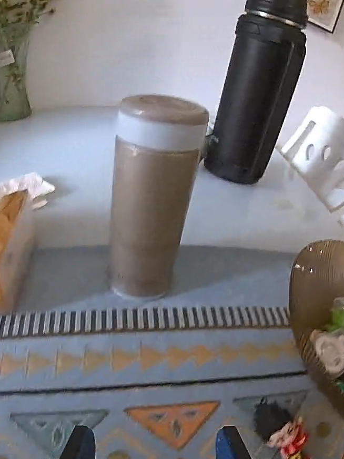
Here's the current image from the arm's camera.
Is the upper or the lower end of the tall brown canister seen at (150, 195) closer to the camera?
The upper end
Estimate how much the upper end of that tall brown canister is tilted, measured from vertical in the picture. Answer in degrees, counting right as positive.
7
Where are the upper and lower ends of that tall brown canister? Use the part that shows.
(164, 95) and (138, 297)
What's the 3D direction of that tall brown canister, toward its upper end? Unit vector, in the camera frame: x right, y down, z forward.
[0.15, -0.79, -0.59]
